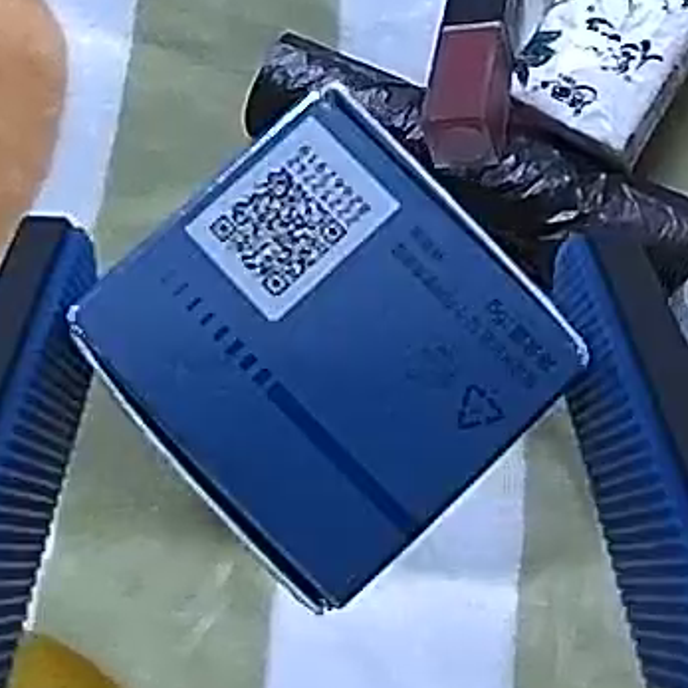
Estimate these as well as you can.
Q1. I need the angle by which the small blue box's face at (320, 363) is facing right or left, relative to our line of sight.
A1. left by 3 degrees

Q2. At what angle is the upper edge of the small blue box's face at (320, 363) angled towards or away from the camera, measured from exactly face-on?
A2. away by 4 degrees

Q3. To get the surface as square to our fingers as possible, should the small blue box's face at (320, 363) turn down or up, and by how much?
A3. turn it down by 38 degrees

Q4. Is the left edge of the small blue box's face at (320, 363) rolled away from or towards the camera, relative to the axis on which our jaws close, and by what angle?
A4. away by 3 degrees

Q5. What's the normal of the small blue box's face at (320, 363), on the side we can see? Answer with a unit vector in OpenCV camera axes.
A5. [-0.03, -0.08, -1.00]

